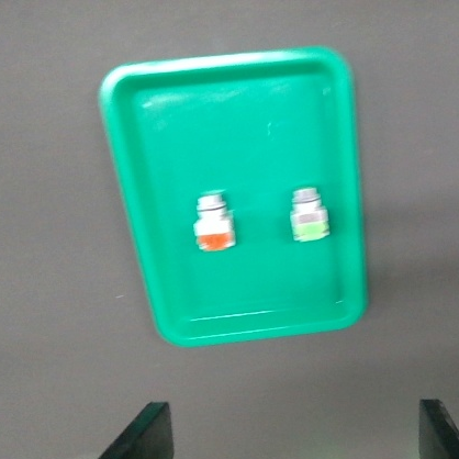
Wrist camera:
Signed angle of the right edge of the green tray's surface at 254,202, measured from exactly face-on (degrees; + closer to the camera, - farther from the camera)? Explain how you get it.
Normal (right, down, forward): (-0.13, 0.25, -0.96)
Result: 4
